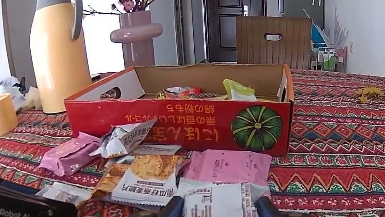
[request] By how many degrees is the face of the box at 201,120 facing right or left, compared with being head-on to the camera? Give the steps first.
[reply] Normal (right, down, forward): (-0.30, 0.39, -0.87)
Result: Left by 17°.
